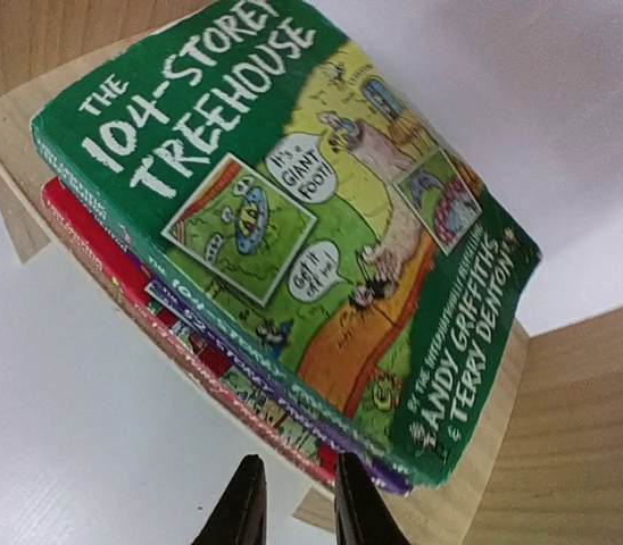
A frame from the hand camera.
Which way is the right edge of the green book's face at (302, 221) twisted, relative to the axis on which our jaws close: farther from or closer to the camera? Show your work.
Normal (right, down, forward): [0.42, -0.24, -0.87]
Line between the fingertips: [1.00, -0.02, 0.03]
Result: Farther from the camera.

